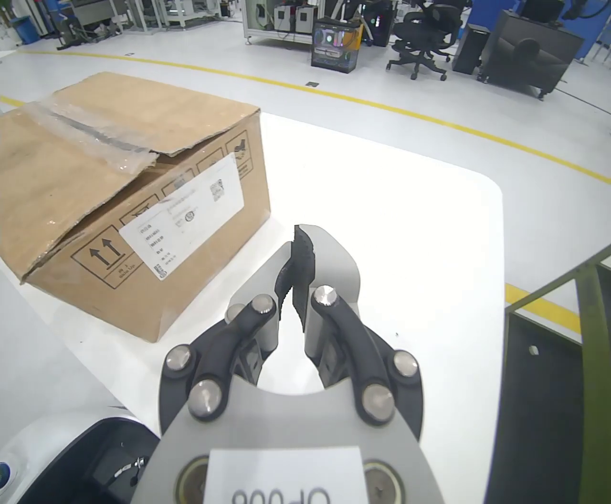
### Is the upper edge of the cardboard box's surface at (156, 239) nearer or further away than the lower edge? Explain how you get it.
Normal (right, down, forward): [0.86, 0.43, -0.28]
Result: nearer

